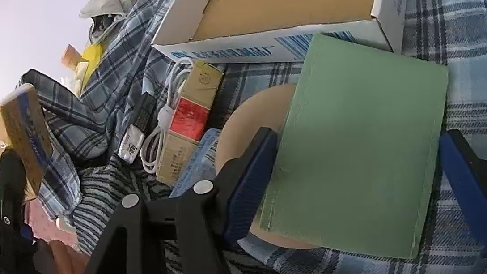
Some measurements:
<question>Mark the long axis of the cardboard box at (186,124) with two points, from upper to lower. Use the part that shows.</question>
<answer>(210,65) and (167,184)</answer>
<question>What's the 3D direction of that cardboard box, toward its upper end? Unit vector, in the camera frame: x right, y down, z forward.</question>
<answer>(0.31, -0.93, 0.22)</answer>
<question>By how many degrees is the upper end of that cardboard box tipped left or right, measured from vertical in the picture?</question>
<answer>20 degrees right</answer>
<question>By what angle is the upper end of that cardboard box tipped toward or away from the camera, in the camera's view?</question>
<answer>11 degrees away from the camera</answer>
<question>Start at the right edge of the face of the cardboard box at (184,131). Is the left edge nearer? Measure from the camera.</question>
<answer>yes</answer>
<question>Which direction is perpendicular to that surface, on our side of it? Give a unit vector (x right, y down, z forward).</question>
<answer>(0.36, -0.10, -0.93)</answer>
